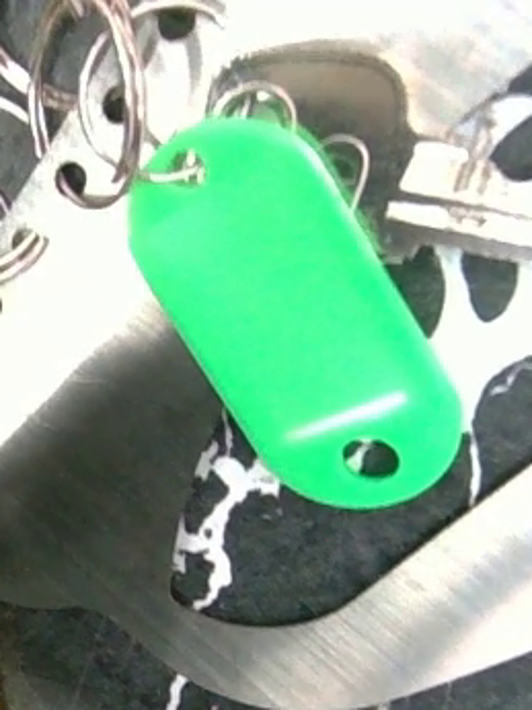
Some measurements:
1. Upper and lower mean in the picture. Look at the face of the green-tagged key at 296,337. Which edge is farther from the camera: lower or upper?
Lower.
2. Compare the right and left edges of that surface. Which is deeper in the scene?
Left.
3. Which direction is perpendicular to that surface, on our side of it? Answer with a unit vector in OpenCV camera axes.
[-0.16, 0.40, -0.90]
